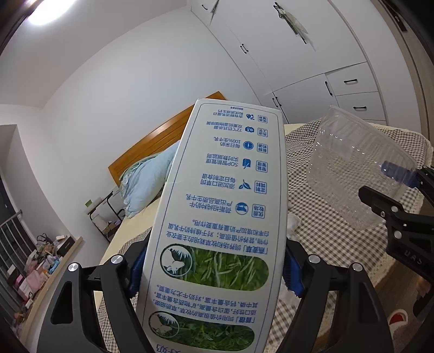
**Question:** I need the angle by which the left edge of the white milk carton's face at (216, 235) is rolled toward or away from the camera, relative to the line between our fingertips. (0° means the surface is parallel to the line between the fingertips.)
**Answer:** Away by 2°

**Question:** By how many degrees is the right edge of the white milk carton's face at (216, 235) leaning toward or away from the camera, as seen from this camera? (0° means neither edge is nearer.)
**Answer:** 0°

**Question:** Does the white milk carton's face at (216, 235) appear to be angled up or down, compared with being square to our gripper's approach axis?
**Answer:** Up

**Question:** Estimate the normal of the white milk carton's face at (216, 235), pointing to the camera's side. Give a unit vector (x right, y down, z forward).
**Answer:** x=0.00, y=-0.44, z=-0.90

